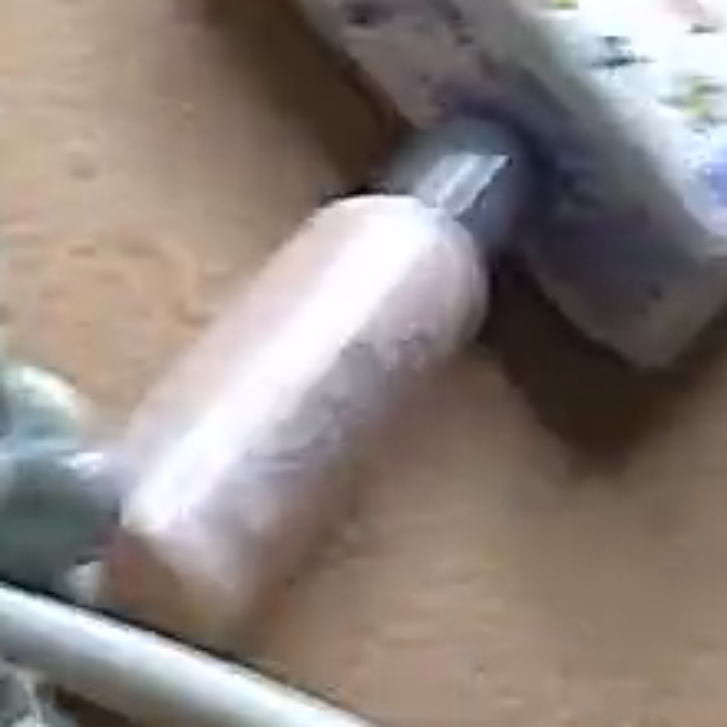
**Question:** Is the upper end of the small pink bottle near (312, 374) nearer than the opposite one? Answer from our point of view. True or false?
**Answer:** false

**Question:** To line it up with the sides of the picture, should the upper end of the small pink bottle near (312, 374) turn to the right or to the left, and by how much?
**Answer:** turn it 37 deg to the left

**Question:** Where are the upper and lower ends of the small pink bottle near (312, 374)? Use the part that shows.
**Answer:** (493, 129) and (127, 616)

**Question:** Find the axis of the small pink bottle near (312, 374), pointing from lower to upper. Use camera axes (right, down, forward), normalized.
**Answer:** x=0.45, y=-0.61, z=0.66

